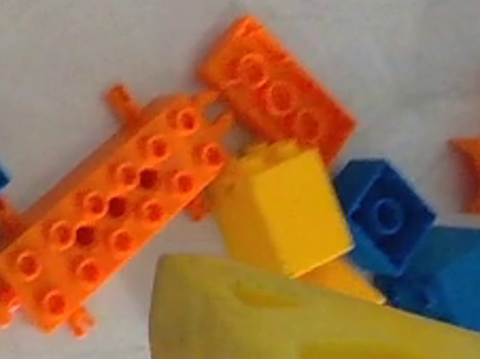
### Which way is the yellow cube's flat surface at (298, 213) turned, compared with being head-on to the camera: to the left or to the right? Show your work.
Normal (right, down, forward): (0.57, -0.02, -0.82)
Result: right

